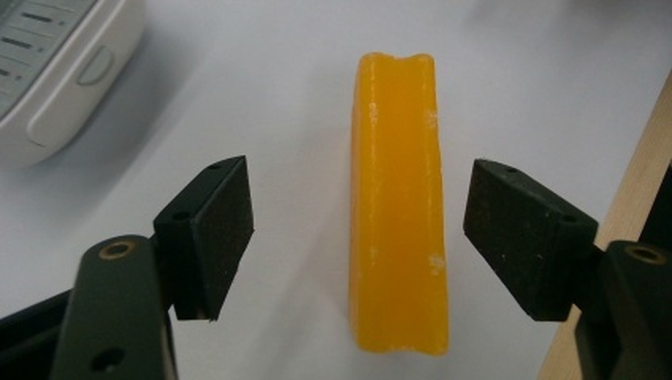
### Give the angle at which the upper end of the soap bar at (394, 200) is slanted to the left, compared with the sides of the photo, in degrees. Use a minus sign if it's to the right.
2

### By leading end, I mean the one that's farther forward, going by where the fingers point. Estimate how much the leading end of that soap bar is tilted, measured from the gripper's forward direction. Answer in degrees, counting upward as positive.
57

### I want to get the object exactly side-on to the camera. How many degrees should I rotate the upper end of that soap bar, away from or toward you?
turn it 16° toward me

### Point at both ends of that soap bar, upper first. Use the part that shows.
(390, 52) and (399, 353)

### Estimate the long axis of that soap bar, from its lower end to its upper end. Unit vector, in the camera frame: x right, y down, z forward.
[0.02, -0.96, 0.26]

